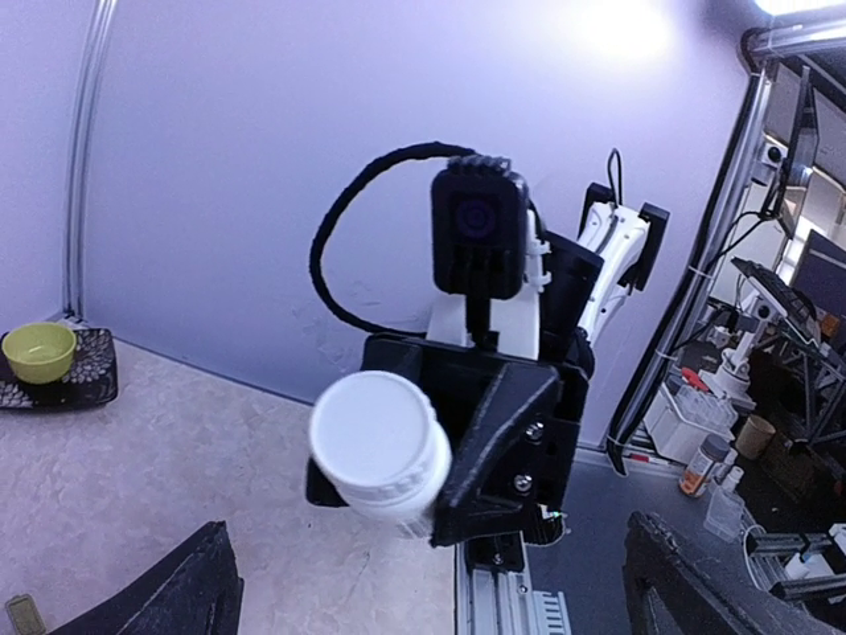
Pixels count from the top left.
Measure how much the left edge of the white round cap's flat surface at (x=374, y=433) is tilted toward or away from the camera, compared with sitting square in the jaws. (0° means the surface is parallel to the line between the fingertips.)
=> away by 2°
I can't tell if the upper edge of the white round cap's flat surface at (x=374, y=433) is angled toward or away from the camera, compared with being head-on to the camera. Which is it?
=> away
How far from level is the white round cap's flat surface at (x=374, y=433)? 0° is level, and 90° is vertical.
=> 41°
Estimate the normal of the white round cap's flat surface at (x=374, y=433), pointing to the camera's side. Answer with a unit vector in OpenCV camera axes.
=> x=-0.06, y=-0.51, z=-0.86
